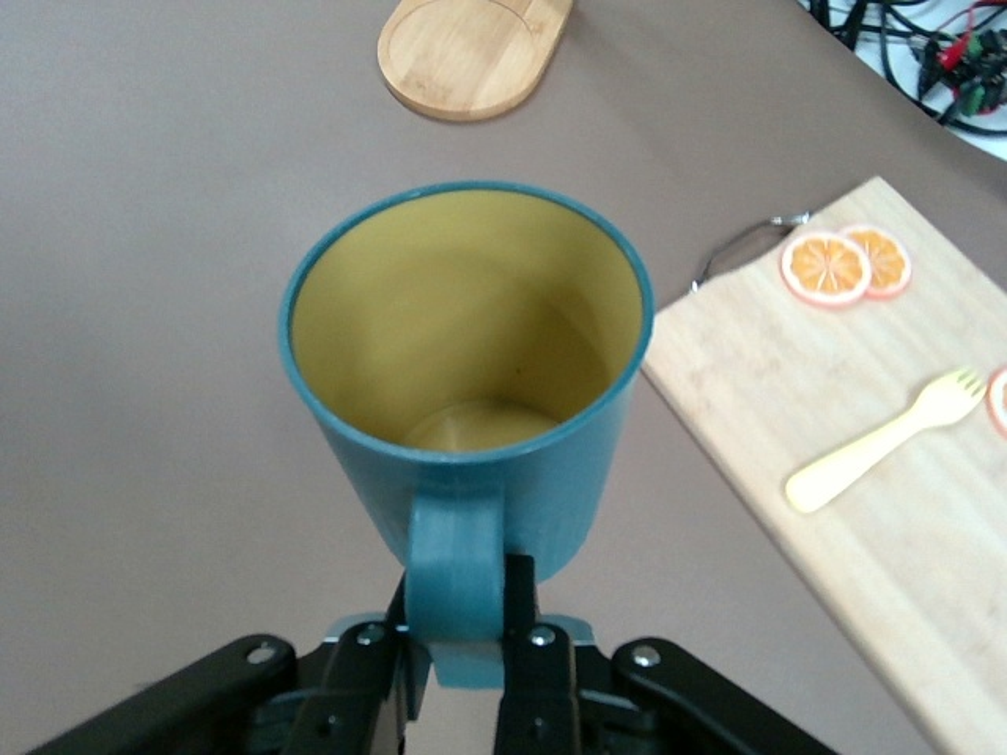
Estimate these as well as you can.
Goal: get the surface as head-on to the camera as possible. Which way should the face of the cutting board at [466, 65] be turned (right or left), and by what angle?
turn it 4° right
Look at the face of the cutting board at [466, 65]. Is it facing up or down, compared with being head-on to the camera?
up
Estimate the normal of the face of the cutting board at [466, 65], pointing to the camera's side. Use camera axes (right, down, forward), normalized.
x=0.00, y=-0.35, z=-0.94
